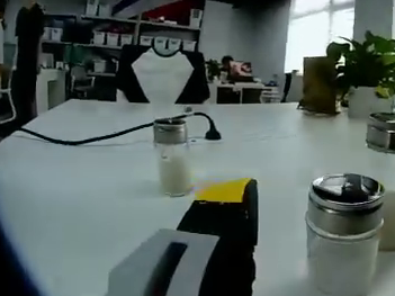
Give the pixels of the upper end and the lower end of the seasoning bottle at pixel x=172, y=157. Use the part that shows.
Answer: x=170, y=118 and x=178, y=195
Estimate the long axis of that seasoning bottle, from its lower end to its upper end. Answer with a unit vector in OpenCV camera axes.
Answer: (-0.03, -0.95, -0.30)
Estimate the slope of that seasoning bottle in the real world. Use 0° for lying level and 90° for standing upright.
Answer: 90°
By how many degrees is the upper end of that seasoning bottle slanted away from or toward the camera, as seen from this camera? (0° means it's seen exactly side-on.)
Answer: toward by 20°
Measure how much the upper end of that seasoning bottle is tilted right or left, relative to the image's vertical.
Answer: left by 6°
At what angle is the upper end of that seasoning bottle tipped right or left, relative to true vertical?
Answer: 0°
